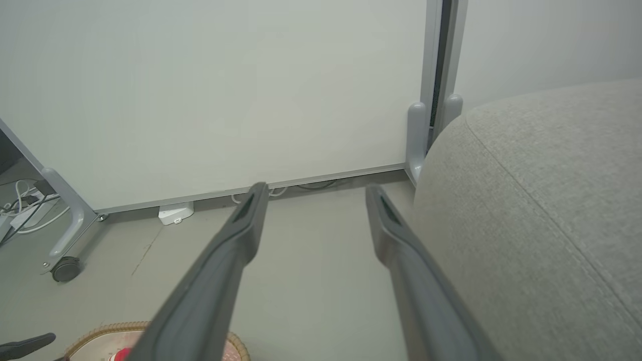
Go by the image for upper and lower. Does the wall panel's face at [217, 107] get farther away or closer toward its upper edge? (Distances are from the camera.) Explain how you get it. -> Normal (right, down, forward): [0.05, 0.62, -0.78]
Result: closer
